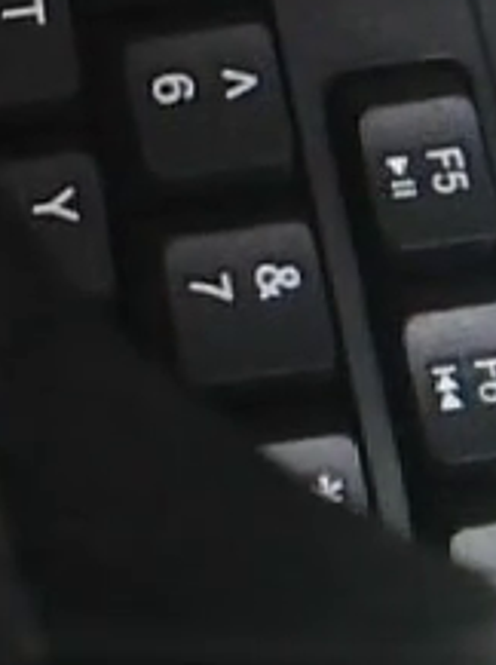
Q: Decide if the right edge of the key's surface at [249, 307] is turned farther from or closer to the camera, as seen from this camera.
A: farther from the camera
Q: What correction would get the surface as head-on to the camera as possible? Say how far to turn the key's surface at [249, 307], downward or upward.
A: turn it upward by 3 degrees
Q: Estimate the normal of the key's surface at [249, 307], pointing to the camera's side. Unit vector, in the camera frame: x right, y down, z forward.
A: [0.21, 0.06, -0.98]
